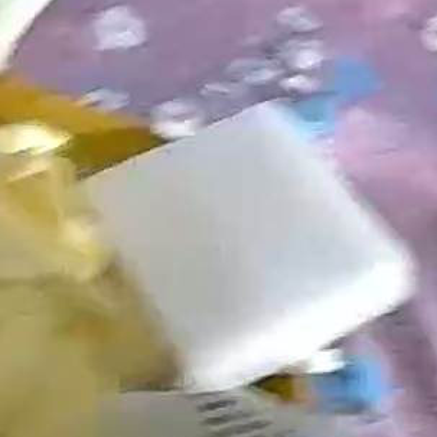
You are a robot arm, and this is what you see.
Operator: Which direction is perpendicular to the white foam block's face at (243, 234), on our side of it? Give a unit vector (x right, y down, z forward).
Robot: x=-0.02, y=-0.62, z=-0.78
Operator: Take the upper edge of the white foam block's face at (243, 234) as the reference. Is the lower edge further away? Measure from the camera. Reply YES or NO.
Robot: NO
